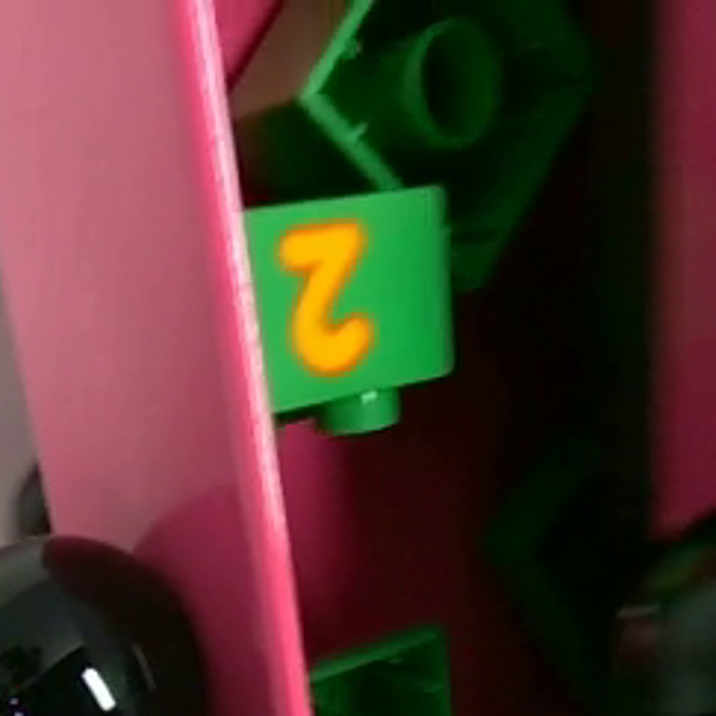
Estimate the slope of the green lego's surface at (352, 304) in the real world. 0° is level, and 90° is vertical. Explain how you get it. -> Normal (right, down, forward): (0.66, 0.04, -0.75)
Up: (0.63, -0.01, -0.77)
Result: 3°
